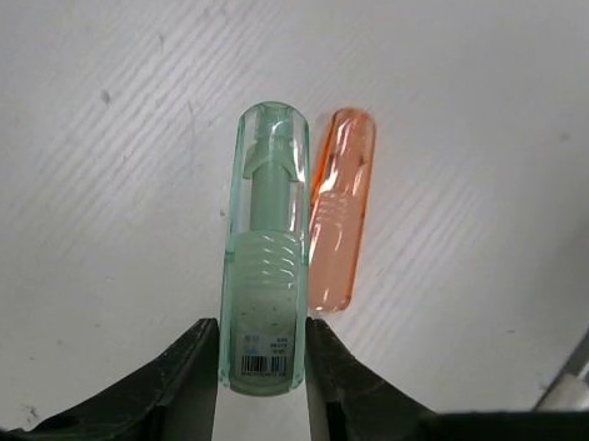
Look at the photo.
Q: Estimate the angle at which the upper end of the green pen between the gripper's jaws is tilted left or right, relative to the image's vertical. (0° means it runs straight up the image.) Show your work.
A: Ends: upper (272, 102); lower (261, 395)
Result: 2° right
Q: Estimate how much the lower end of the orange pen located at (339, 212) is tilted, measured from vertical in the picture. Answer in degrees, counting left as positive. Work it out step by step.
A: Ends: lower (329, 311); upper (348, 108)
Result: 5
